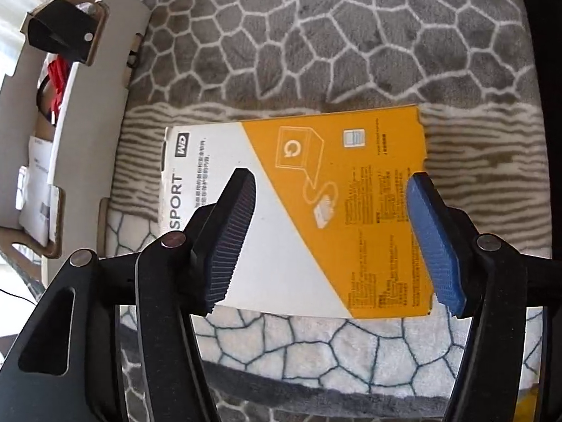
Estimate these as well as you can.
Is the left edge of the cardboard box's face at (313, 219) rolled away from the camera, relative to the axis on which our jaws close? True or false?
True
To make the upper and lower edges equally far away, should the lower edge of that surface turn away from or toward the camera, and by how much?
0 deg
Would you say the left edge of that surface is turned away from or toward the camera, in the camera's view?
Away from the camera
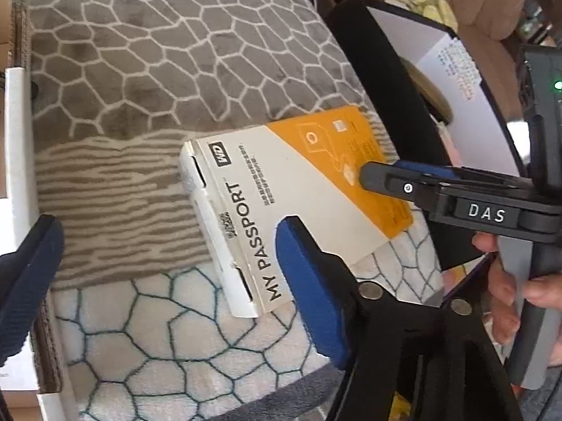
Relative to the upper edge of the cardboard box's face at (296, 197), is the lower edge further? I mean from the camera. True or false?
False
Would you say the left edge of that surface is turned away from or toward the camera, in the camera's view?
Toward the camera
